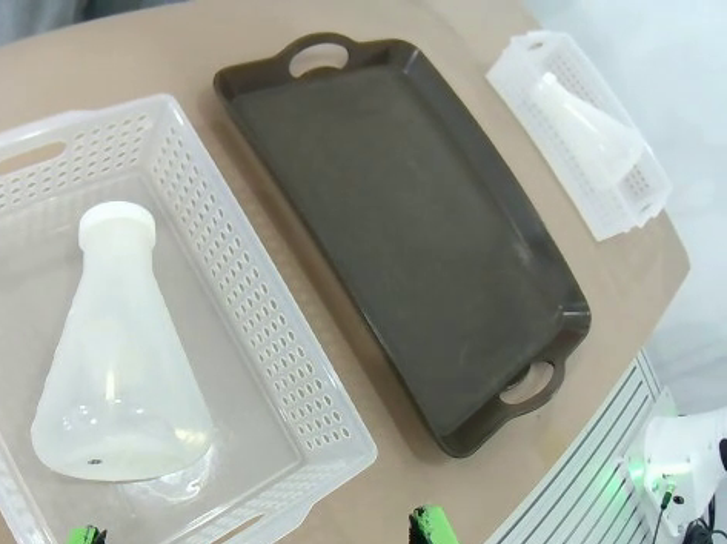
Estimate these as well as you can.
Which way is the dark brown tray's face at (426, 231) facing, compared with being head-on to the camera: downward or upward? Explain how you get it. Normal (right, down, forward): x=0.50, y=-0.38, z=-0.78
Result: Up
